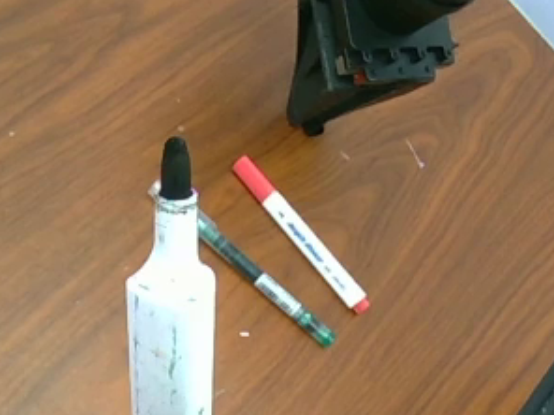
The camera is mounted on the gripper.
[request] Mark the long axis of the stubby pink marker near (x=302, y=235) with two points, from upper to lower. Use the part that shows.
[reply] (x=238, y=160) and (x=365, y=310)
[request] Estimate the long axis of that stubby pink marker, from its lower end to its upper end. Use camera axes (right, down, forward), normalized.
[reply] [-0.65, -0.75, 0.15]
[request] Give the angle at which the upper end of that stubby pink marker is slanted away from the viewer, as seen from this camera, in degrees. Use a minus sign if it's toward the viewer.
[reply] 6
